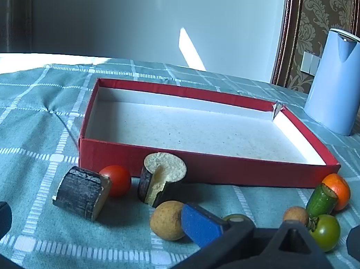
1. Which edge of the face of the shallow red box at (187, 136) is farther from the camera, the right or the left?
Right.
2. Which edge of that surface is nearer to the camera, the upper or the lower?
Lower.
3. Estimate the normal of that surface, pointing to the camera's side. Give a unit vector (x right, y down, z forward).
[0.23, -0.85, -0.47]
